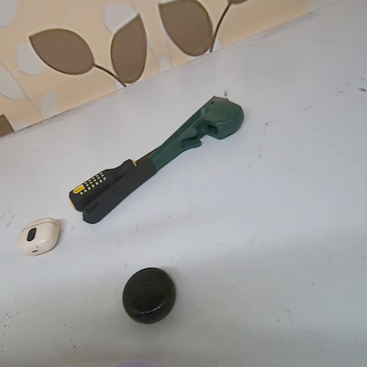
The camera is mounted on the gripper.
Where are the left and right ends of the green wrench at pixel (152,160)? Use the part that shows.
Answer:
(75,210) and (239,103)
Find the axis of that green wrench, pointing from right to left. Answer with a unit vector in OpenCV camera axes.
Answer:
x=-0.84, y=0.50, z=-0.21
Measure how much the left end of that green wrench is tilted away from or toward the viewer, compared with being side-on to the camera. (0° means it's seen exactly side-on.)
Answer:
toward the viewer by 10°
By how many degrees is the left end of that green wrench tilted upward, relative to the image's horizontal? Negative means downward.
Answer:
-33
